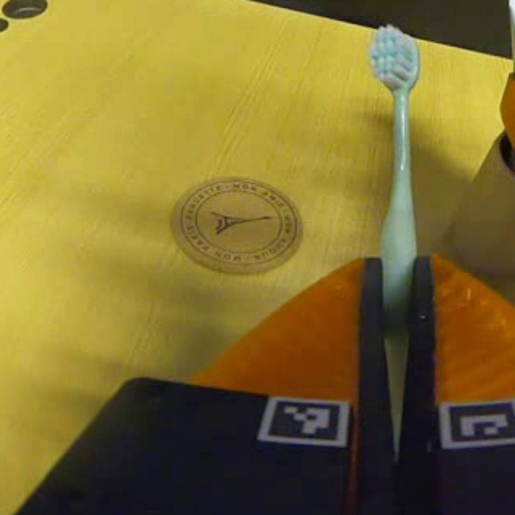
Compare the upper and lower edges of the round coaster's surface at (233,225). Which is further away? The upper edge.
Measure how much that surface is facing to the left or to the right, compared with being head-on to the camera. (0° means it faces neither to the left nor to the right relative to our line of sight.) 2° to the right.
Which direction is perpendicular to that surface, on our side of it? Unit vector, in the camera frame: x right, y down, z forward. x=0.06, y=-0.52, z=-0.85
